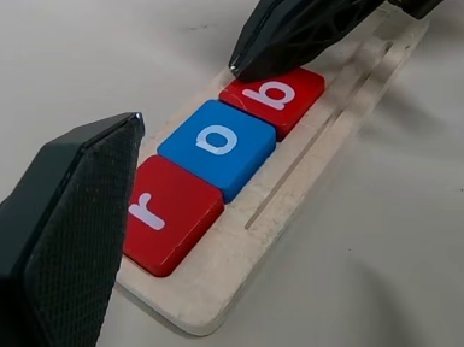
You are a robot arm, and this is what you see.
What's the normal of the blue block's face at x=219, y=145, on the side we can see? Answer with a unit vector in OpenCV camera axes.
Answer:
x=-0.08, y=-0.58, z=-0.81
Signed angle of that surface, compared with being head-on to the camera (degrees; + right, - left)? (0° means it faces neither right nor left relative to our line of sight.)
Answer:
-7
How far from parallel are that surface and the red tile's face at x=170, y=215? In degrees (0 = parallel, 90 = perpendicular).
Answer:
1°.
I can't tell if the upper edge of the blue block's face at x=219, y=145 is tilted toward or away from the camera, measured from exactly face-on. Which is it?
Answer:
Away.
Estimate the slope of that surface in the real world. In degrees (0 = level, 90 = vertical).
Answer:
3°.
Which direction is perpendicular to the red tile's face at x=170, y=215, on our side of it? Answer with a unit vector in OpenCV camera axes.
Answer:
x=-0.09, y=-0.59, z=-0.80
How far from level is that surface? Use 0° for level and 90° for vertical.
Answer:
2°.
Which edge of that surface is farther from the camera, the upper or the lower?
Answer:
Upper.
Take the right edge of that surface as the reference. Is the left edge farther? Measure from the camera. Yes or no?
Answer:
Yes.
